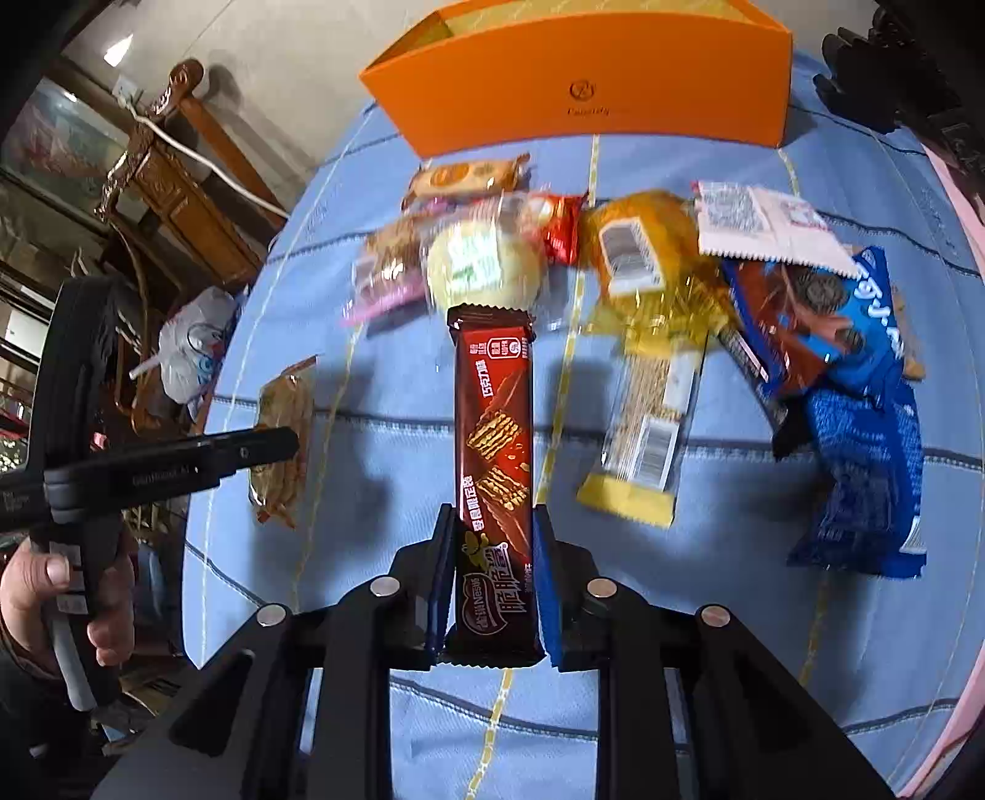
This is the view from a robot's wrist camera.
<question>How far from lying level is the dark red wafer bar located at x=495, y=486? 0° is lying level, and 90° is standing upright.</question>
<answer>1°.</answer>
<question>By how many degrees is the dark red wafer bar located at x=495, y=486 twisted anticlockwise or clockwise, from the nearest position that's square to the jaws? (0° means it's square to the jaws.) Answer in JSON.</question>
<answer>{"direction": "anticlockwise", "degrees": 1}</answer>
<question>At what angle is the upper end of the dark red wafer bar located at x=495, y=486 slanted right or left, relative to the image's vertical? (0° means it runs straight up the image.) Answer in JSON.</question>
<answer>{"direction": "left", "degrees": 1}</answer>
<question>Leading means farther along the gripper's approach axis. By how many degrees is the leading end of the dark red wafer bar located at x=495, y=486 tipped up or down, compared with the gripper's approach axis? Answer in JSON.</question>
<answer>{"direction": "up", "degrees": 61}</answer>
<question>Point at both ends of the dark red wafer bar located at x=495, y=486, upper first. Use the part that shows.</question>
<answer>x=493, y=304 and x=496, y=666</answer>
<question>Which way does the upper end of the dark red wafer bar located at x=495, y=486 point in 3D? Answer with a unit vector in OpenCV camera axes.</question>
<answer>[-0.01, -0.96, 0.30]</answer>
